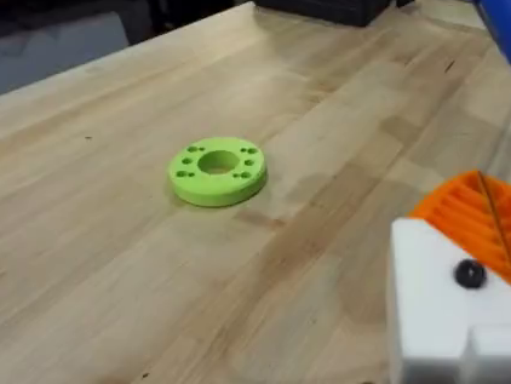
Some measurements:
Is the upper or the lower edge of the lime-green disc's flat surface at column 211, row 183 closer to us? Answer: Lower
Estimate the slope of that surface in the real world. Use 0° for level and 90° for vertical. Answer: 1°
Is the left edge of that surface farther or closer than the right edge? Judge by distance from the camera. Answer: Farther
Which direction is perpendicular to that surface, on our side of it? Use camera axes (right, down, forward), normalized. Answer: x=-0.10, y=-0.74, z=-0.66
